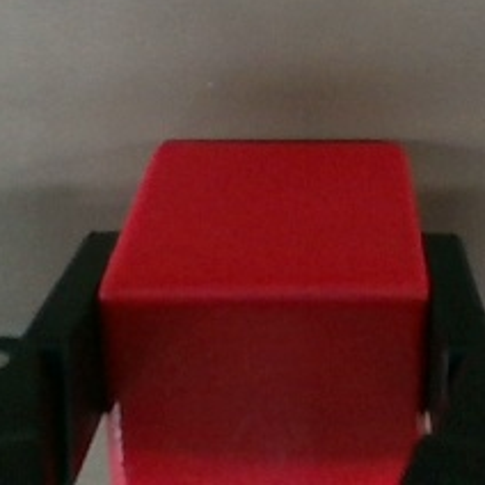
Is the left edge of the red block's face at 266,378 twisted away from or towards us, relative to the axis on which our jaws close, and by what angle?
1° towards
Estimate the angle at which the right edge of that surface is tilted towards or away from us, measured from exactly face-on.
3° towards
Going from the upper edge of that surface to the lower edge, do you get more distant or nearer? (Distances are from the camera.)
more distant
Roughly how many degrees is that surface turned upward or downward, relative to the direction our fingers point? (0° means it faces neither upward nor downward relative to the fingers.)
8° down
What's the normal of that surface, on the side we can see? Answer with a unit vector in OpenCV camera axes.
(-0.06, 0.53, -0.85)
